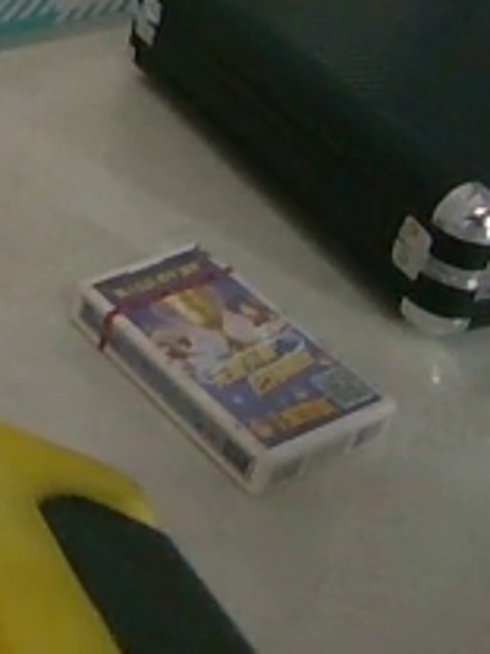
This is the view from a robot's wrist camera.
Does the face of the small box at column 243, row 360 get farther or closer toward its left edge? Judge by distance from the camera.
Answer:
closer
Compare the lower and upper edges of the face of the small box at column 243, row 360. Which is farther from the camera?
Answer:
upper
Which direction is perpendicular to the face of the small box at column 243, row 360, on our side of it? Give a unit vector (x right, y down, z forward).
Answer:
(0.24, -0.73, -0.64)
